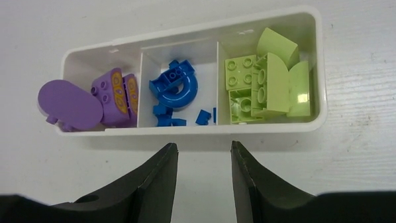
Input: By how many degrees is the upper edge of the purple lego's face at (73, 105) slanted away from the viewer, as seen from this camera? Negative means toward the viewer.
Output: 7
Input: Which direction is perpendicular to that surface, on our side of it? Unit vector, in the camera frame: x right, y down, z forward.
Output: x=0.51, y=-0.10, z=-0.86
